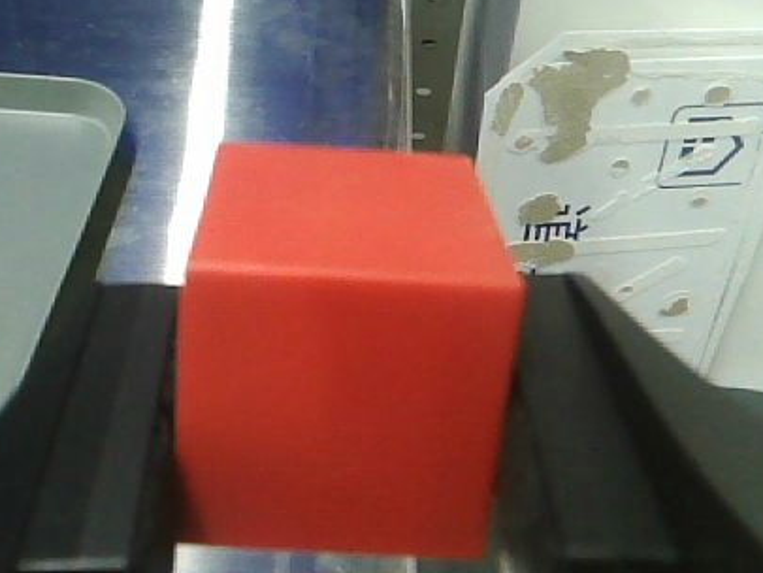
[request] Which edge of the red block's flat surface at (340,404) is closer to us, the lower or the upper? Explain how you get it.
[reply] Normal (right, down, forward): [0.10, 0.50, -0.86]
Result: upper
